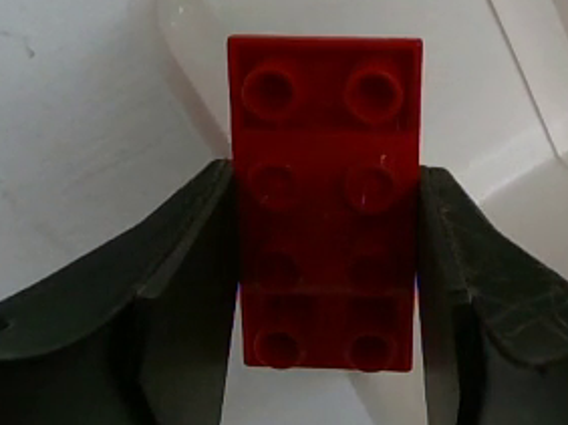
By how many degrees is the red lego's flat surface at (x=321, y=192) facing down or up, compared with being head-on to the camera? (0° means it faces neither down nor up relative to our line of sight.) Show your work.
Normal (right, down, forward): x=-0.10, y=0.39, z=-0.91
Result: down by 22°

